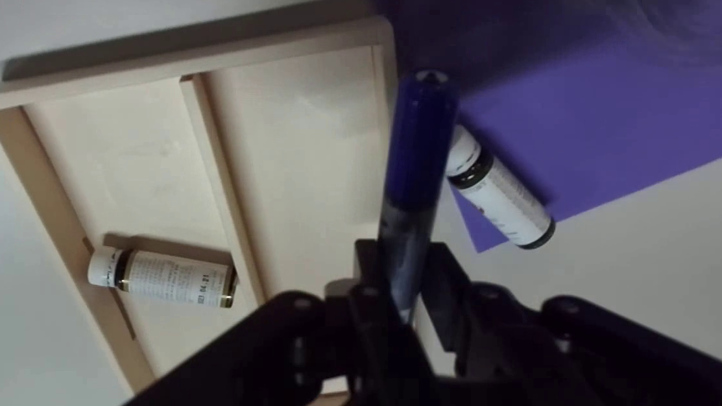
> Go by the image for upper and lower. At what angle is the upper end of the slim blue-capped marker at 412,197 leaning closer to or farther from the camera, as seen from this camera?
26 deg closer to the camera
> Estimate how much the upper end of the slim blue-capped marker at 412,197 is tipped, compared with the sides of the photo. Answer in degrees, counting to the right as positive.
8
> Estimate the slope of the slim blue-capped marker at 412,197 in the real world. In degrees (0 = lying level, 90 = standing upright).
5 deg
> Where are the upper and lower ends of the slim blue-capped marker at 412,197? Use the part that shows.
431,70 and 394,320
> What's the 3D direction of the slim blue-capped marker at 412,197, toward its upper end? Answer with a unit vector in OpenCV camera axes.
[0.08, -0.90, -0.43]
